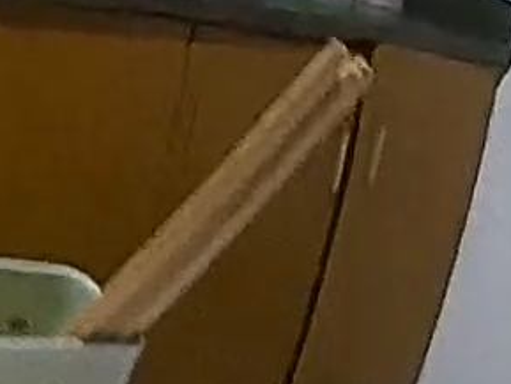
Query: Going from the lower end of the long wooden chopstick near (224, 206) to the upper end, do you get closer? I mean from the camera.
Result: yes
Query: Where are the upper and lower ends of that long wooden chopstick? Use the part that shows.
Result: (355, 54) and (83, 351)
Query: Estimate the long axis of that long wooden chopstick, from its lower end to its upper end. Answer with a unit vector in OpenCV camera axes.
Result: (0.68, -0.68, -0.29)
